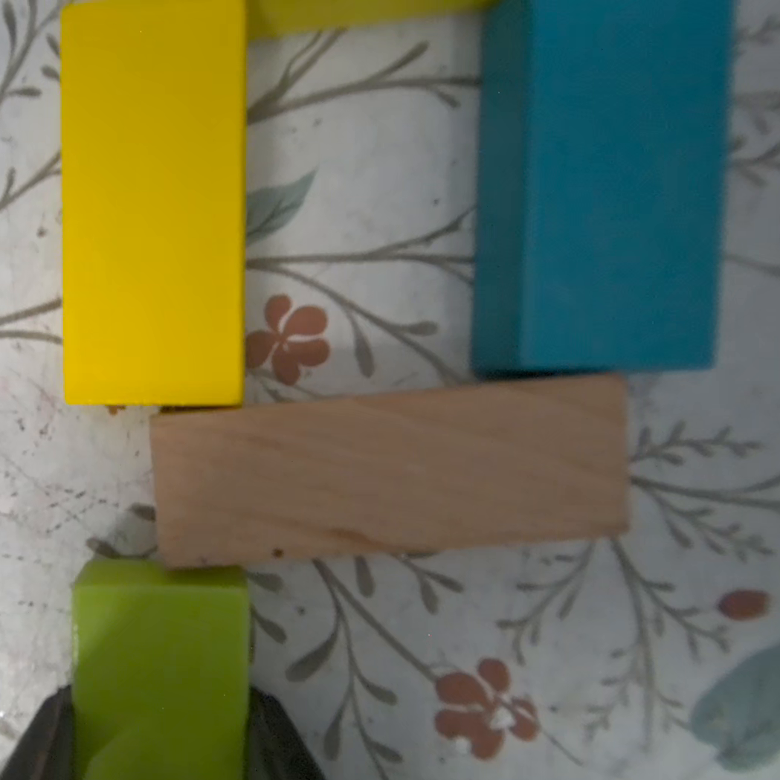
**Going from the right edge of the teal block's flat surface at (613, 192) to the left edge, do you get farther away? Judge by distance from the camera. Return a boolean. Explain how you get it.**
Normal (right, down, forward): [0.34, -0.03, -0.94]
Result: false

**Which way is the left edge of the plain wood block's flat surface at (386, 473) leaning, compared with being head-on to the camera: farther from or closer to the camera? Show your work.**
Normal (right, down, forward): [0.35, -0.01, -0.94]
Result: closer

